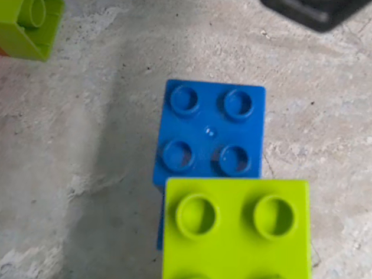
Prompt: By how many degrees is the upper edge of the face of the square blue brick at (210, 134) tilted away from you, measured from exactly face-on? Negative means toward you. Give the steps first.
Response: Normal (right, down, forward): (-0.09, -0.23, -0.97)
Result: 14

